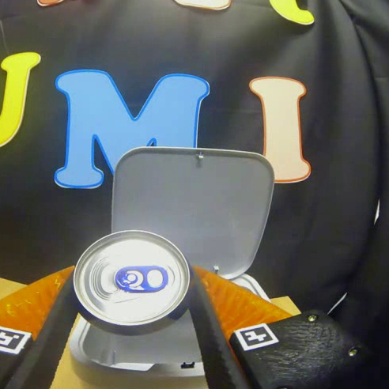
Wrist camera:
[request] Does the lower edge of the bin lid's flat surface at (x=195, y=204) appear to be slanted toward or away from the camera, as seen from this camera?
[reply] Away from the camera
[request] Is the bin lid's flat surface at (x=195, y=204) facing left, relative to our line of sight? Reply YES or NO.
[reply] NO
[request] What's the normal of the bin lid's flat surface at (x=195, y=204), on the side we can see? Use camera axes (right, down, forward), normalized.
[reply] x=0.23, y=0.30, z=-0.93
